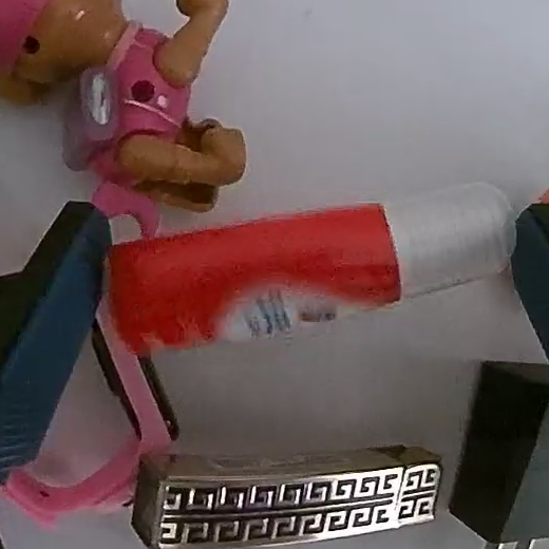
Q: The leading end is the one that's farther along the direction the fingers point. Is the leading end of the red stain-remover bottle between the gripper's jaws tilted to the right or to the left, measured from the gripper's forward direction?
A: Right
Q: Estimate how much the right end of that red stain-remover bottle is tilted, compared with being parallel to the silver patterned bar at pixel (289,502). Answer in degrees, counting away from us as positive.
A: -23
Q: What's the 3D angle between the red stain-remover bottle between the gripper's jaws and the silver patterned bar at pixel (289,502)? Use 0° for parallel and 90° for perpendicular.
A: 29 degrees
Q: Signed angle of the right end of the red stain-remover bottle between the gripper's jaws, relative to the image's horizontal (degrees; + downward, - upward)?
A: -13
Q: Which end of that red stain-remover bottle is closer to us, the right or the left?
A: Left
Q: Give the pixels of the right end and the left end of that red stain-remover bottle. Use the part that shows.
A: (514,216) and (111,308)
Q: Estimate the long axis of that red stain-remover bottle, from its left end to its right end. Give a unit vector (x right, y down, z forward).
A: [0.97, -0.22, 0.12]
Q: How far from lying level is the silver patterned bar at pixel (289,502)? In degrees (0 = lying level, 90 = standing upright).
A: 14 degrees
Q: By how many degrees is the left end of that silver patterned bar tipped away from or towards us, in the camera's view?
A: 33 degrees towards
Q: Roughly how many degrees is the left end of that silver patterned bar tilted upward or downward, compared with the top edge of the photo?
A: 6 degrees down
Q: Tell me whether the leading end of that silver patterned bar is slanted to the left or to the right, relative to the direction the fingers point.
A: Right
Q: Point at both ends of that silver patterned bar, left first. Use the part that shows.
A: (132,509) and (444,478)
